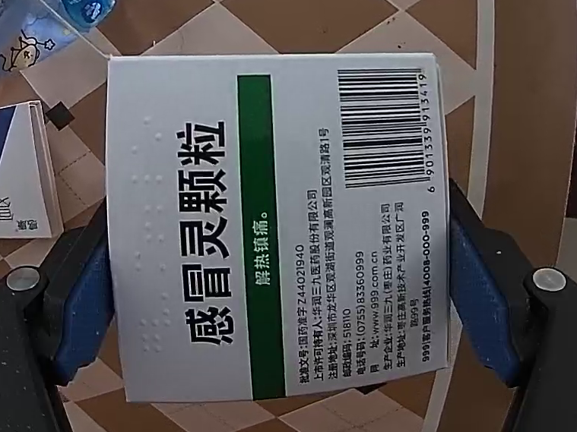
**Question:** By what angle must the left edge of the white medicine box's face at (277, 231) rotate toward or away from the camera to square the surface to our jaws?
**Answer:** Turn it 7 degrees away from the camera

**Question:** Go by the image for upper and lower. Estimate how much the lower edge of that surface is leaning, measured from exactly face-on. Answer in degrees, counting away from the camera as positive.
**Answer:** 7

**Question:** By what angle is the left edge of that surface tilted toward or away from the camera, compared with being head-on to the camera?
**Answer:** 6 degrees toward

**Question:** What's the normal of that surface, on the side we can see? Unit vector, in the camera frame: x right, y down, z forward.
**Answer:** (0.13, 0.09, -0.99)

